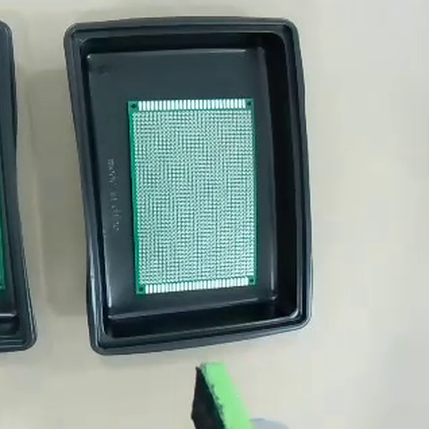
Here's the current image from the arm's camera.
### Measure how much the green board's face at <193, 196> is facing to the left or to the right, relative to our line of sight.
to the right by 14 deg

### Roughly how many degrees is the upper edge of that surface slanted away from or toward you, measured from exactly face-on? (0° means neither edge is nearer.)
toward me by 6 deg

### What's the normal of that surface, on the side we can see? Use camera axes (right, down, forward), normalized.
(0.28, 0.14, -0.95)

